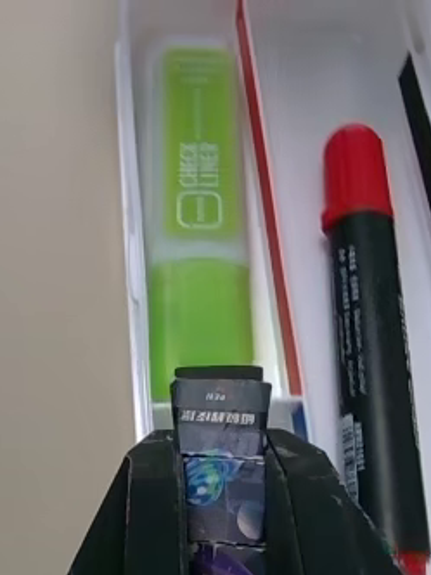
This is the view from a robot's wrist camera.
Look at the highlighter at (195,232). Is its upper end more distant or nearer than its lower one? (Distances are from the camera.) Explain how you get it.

Ends: upper (190,43); lower (200,400)
Axis, lower to upper (right, down, forward): (-0.04, -0.87, 0.50)
Result: More distant

